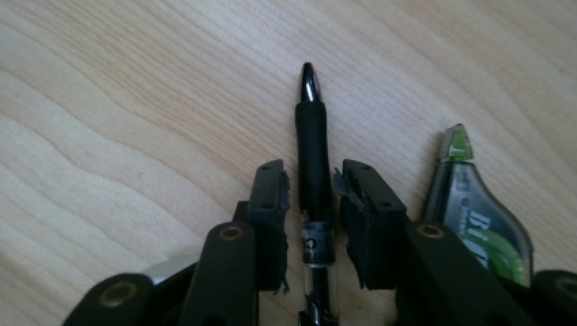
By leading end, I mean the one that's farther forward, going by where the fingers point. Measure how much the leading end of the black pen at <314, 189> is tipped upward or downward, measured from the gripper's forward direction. Up by 64°
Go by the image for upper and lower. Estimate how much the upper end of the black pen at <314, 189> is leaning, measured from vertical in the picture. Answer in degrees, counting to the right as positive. -3
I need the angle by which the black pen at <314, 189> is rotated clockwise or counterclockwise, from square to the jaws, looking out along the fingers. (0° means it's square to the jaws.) CCW by 3°
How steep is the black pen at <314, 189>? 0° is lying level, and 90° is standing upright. 2°
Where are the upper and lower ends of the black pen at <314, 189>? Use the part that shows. <307, 63> and <322, 325>
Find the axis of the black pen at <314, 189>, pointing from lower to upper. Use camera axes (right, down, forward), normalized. x=-0.05, y=-0.99, z=0.14
